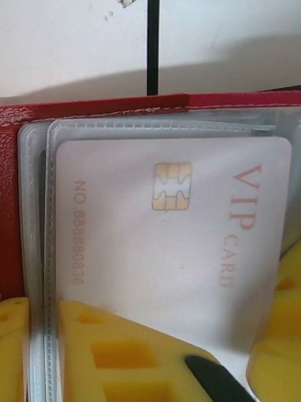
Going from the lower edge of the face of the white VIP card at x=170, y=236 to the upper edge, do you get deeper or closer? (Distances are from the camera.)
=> closer
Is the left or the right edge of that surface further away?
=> the right edge
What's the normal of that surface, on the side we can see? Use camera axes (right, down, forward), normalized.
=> x=0.35, y=0.28, z=-0.89
